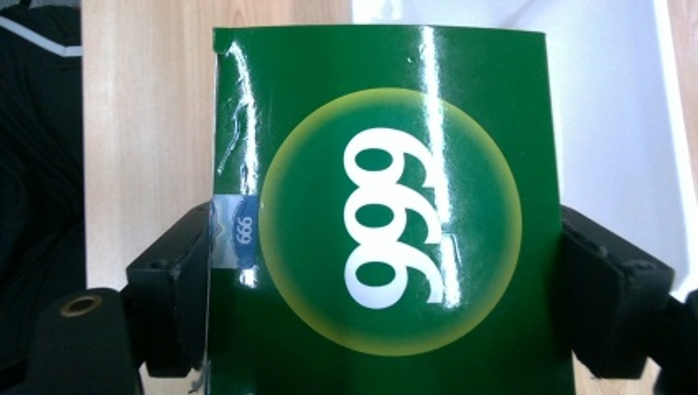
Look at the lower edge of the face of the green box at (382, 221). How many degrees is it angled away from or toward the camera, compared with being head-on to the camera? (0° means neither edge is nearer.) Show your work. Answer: Normal (right, down, forward): (0.02, -0.06, -1.00)
Result: 0°
